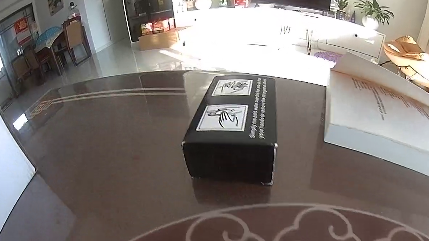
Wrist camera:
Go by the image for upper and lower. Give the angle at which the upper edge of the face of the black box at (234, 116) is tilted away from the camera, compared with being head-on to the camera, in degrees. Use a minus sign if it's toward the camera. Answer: 57
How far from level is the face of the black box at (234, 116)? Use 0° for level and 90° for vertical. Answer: 1°
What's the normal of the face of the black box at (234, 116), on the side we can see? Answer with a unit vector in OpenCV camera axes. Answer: (-0.10, -0.82, -0.56)
